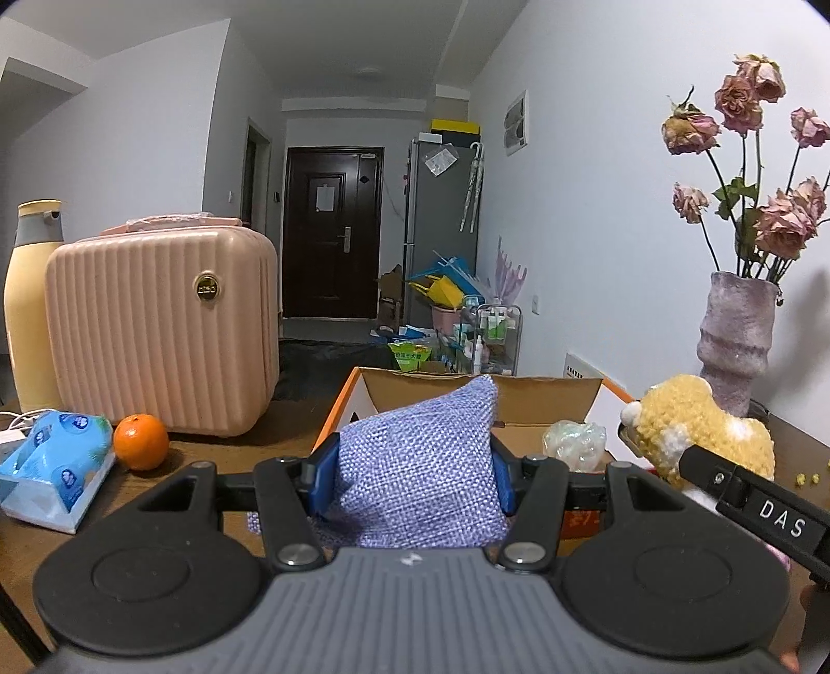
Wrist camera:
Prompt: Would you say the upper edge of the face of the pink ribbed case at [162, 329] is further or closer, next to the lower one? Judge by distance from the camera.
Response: closer

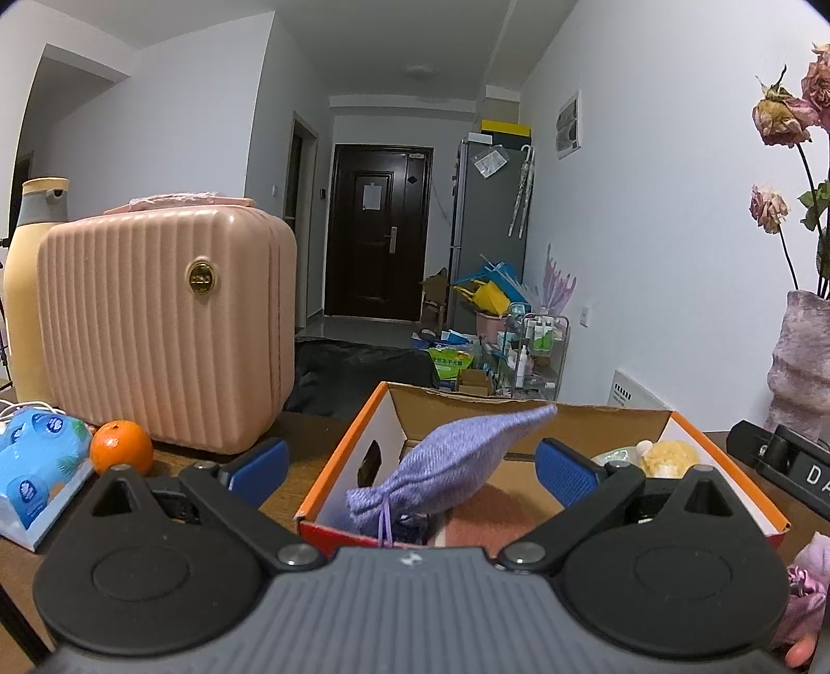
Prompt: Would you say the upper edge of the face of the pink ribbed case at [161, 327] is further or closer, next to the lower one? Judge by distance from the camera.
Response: closer

